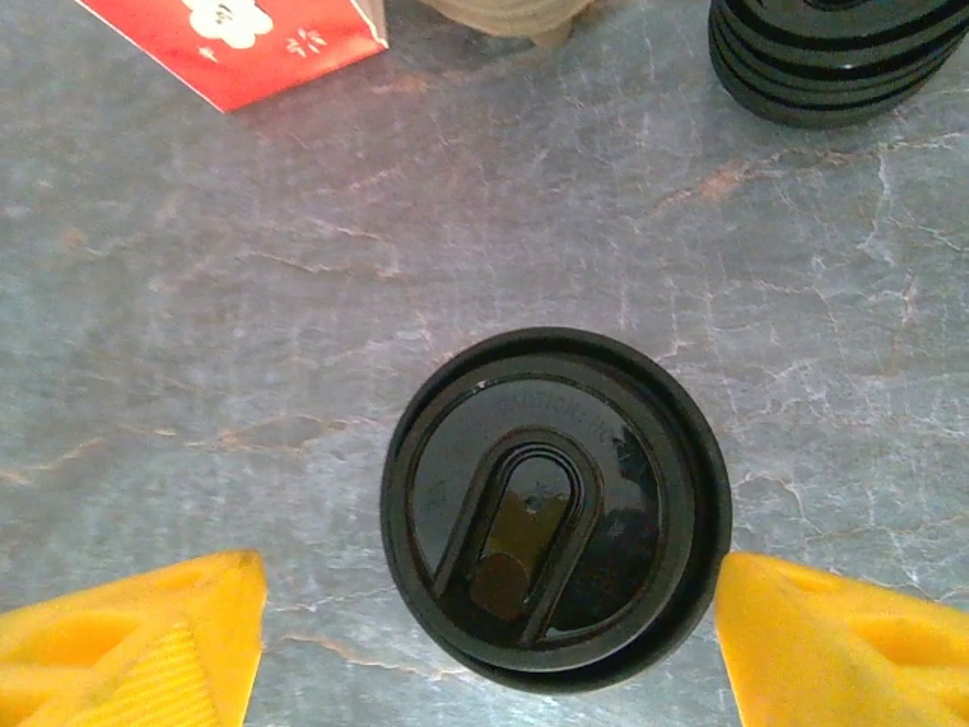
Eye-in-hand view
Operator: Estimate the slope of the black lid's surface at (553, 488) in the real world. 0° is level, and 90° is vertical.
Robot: 0 deg
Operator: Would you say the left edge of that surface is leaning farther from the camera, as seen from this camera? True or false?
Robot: true
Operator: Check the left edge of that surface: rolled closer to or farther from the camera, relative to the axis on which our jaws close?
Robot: farther from the camera
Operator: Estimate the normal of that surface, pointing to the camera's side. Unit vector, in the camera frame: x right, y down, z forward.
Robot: [-0.31, -0.14, -0.94]
